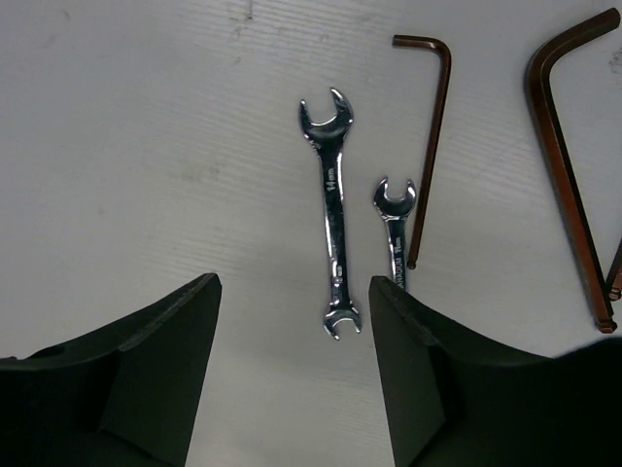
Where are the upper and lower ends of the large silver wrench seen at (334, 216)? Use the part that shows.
(322, 88) and (345, 339)

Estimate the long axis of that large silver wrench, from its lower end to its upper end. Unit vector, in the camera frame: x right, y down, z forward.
(-0.11, -0.95, -0.29)

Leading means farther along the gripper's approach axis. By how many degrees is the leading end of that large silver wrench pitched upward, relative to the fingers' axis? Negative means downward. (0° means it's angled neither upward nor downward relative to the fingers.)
57

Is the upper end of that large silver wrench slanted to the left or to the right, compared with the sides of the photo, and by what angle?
left by 5°

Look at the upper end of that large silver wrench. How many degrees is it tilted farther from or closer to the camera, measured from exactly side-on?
closer by 16°

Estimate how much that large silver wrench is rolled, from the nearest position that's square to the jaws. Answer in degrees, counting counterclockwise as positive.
8

